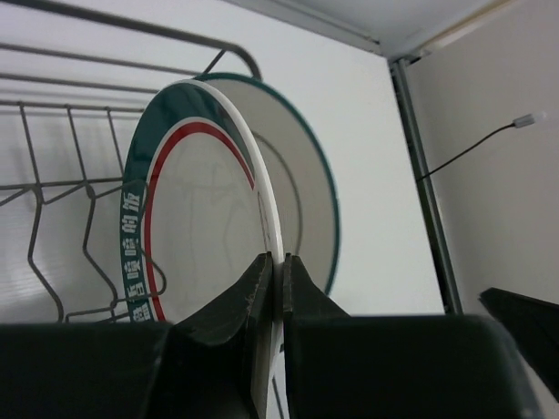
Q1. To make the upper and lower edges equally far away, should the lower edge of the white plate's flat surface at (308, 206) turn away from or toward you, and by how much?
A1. Turn it away from me by 1 degree

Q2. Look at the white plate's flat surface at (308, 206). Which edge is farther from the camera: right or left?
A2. Left

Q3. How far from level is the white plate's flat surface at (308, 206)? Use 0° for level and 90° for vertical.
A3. 55 degrees

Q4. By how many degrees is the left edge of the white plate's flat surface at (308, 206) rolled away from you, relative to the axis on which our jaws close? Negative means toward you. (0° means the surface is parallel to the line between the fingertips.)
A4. 11

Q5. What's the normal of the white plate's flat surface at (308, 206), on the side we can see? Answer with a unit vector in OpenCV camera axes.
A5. [-0.23, -0.01, -0.97]

